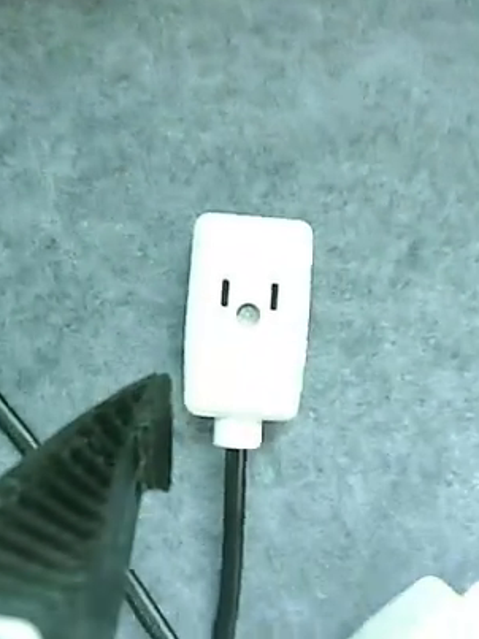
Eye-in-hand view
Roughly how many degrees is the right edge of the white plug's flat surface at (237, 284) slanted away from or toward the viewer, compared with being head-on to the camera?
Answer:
Away from the viewer by 5°
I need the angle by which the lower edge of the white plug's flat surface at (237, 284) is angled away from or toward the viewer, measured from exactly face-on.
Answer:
Toward the viewer by 4°
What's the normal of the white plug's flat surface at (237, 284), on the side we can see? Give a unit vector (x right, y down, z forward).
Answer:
(0.10, -0.02, -1.00)
